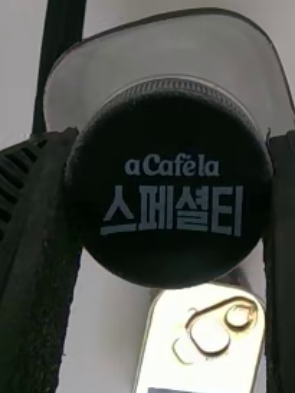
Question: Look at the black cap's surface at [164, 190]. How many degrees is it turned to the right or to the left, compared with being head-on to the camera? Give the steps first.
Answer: Normal (right, down, forward): x=-0.12, y=0.26, z=-0.96
Result: 5° to the left

